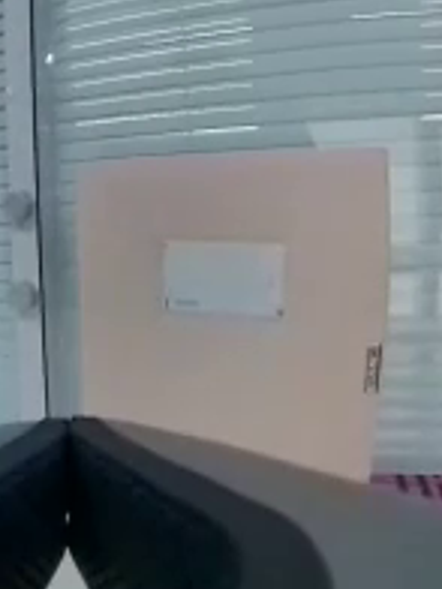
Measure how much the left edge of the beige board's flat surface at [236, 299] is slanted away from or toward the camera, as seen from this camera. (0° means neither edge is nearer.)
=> 6° away
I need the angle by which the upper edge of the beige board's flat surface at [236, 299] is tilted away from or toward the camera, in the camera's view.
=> 14° toward
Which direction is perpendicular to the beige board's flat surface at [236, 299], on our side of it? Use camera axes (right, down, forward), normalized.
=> [-0.13, 0.23, -0.97]
